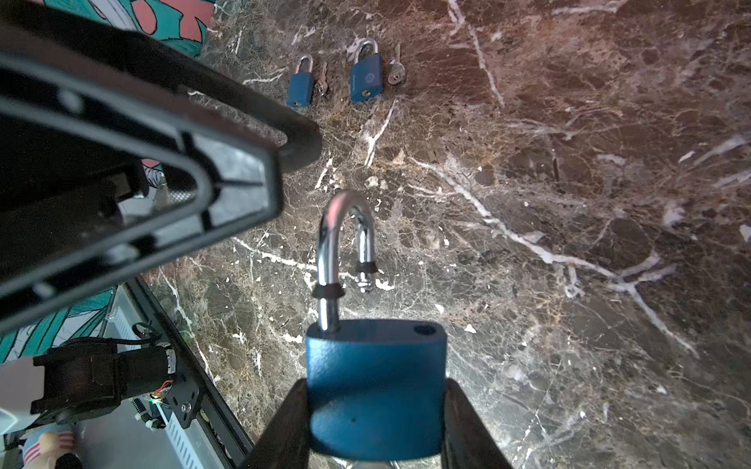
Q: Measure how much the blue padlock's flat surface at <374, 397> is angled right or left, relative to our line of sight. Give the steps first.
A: Normal (right, down, forward): x=-0.01, y=0.10, z=-1.00
Result: Left by 1°.
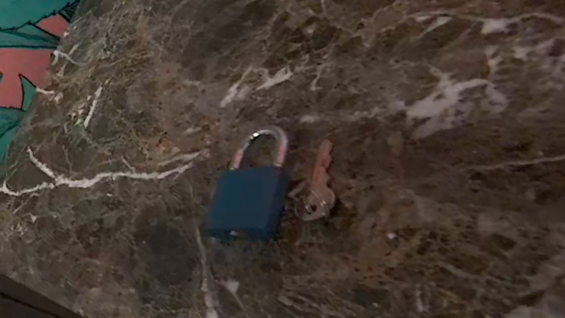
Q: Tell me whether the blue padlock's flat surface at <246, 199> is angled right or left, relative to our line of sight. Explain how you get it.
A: Normal (right, down, forward): x=-0.52, y=-0.47, z=-0.71
Result: Left.
